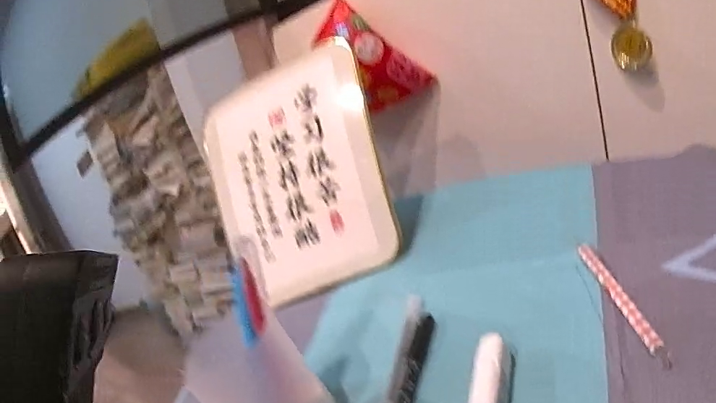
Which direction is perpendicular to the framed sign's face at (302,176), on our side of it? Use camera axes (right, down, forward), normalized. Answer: x=-0.33, y=0.01, z=-0.95
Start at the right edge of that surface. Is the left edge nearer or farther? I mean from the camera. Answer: Farther.
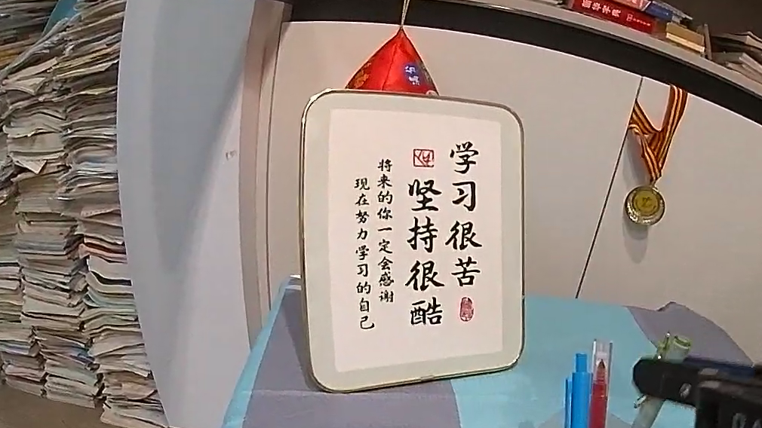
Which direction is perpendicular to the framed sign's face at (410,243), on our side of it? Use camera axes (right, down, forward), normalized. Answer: x=0.25, y=-0.10, z=-0.96
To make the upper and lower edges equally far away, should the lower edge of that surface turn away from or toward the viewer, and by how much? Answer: Turn it away from the viewer by 3°.
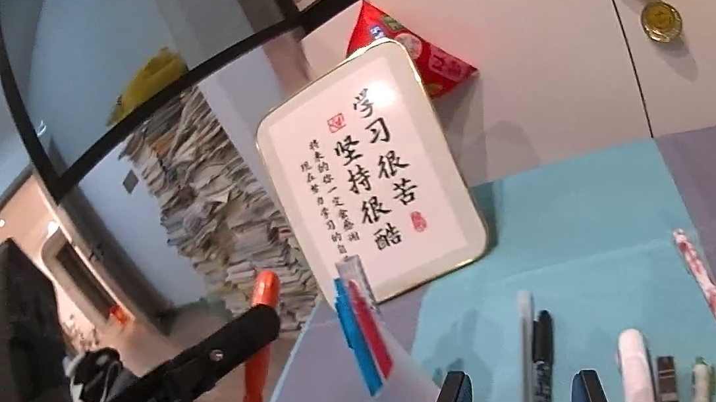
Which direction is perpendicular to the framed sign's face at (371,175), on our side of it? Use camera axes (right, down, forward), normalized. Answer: x=-0.39, y=0.08, z=-0.92
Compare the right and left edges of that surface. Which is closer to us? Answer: The right edge.
